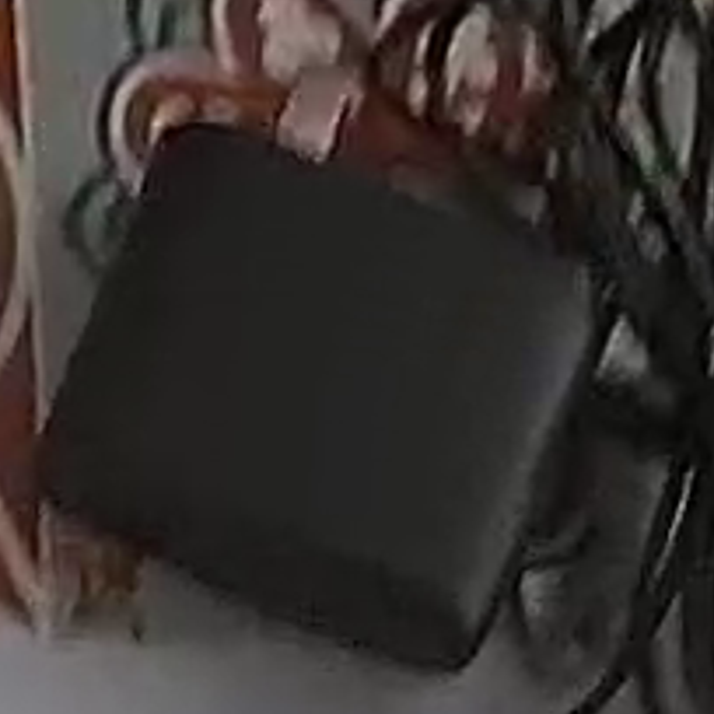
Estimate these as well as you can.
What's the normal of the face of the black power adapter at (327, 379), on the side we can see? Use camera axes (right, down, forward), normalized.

(0.16, -0.29, -0.94)

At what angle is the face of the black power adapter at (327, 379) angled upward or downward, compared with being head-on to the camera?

Up by 16 degrees

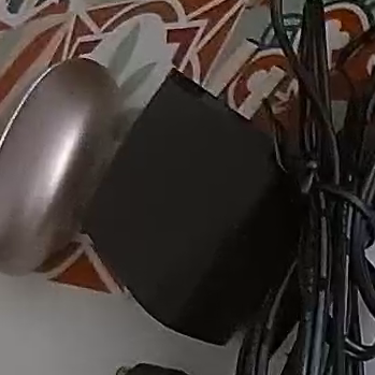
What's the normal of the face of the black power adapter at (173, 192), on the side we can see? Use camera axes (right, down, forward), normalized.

(-0.68, -0.33, -0.65)

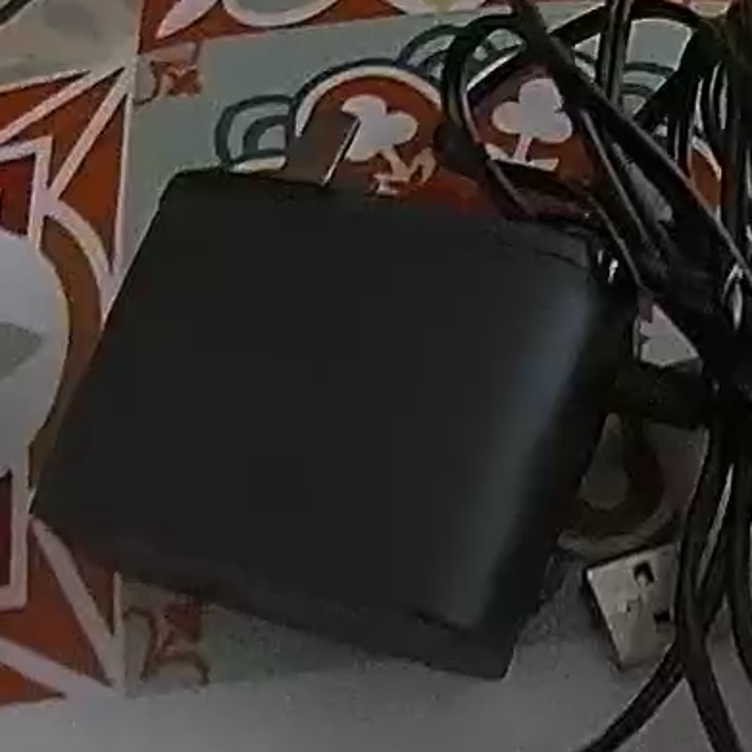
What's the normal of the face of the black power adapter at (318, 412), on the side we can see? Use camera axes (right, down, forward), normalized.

(-0.19, -0.38, -0.91)

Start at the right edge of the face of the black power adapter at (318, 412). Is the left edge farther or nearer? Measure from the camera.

Farther

